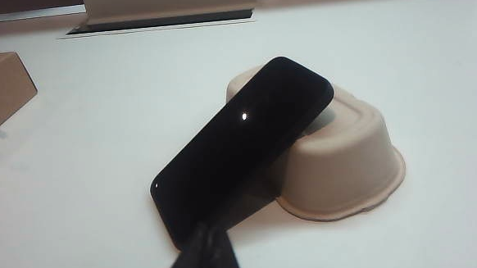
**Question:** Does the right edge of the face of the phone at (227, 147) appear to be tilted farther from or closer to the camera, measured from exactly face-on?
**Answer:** closer

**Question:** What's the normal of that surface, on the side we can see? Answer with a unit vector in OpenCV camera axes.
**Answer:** [-0.52, -0.52, -0.68]

